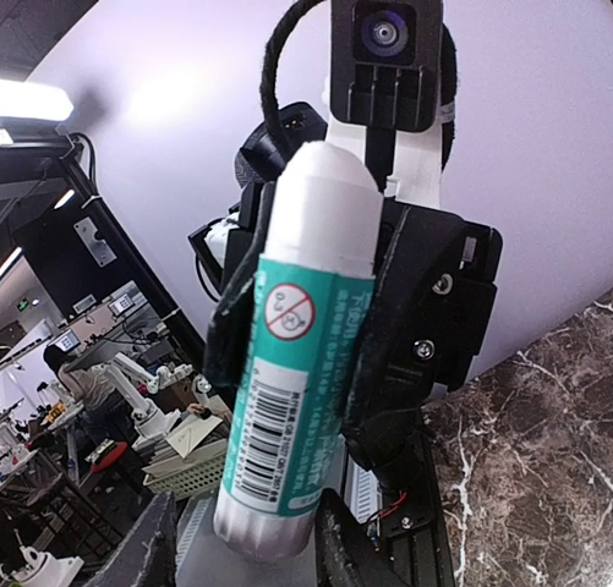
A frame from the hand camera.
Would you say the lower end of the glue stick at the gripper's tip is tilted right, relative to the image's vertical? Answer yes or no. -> no
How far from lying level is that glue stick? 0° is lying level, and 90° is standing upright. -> 47 deg
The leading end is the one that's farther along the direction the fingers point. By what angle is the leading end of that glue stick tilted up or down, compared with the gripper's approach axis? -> 72 deg up
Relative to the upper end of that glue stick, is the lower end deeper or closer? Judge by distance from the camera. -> deeper
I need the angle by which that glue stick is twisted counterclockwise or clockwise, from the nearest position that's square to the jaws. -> 9 deg clockwise
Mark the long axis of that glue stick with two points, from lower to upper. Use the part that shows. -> (256, 558) and (334, 144)
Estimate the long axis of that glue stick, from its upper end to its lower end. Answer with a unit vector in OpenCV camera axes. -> x=-0.17, y=0.98, z=0.11
